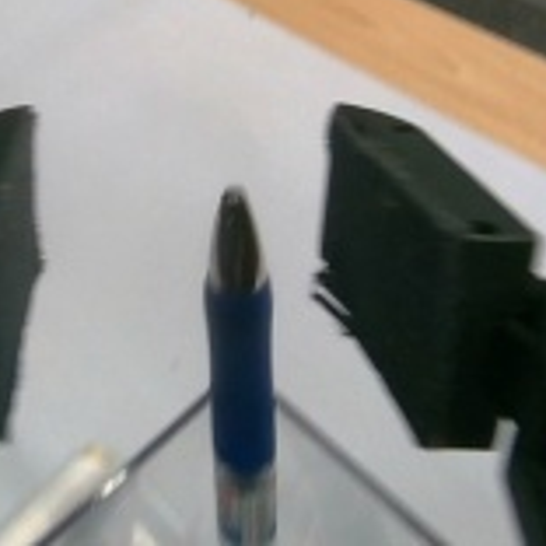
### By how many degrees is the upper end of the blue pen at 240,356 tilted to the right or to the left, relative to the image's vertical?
Left by 3 degrees.

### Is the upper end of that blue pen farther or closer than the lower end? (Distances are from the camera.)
Closer.

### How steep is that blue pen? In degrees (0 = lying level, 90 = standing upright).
66 degrees.

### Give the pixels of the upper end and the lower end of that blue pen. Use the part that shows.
231,190 and 250,544

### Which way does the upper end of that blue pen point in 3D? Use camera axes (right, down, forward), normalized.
[-0.02, -0.86, -0.51]

